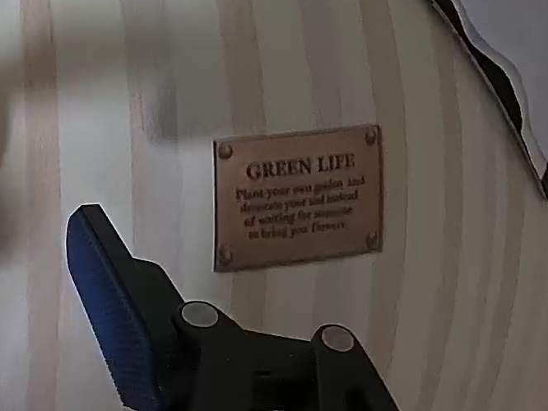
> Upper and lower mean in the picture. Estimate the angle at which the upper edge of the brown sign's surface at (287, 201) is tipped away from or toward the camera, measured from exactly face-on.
toward the camera by 4 degrees
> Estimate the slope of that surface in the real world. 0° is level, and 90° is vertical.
0 degrees
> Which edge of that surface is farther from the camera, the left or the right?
the right edge
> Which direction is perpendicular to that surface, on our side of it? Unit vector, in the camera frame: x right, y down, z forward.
(0.30, 0.08, -0.95)
